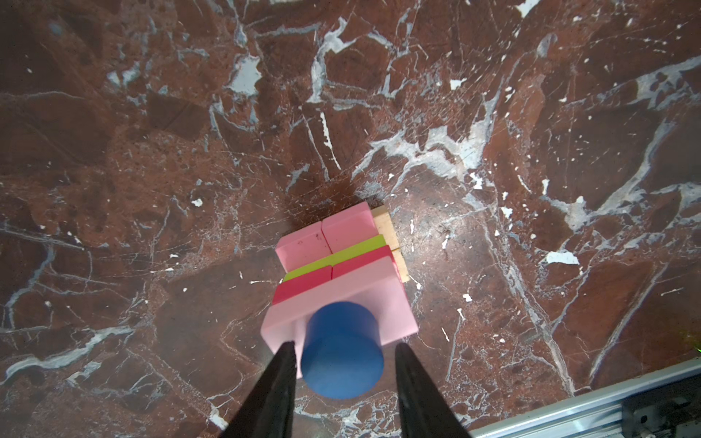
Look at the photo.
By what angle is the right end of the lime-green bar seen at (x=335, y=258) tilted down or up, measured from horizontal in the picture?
Up by 21°.
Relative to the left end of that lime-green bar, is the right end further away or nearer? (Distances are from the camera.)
Nearer.
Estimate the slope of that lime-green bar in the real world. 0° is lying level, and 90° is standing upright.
6°.
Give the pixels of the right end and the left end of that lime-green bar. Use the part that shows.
(x=384, y=239) and (x=283, y=278)
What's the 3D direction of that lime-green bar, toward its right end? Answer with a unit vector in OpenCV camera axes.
x=0.92, y=-0.35, z=-0.19
